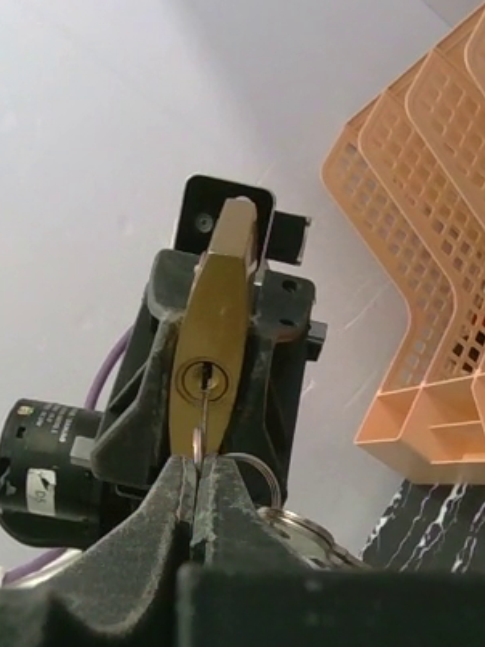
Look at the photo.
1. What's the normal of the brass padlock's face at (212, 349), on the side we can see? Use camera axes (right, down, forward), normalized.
(0.03, 0.45, -0.89)
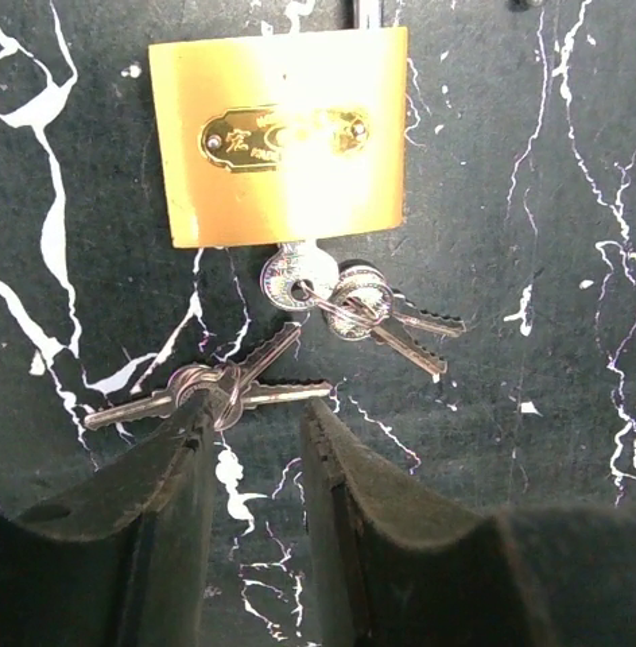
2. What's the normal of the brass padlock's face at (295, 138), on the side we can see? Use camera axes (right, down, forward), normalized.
(0.21, 0.40, -0.89)
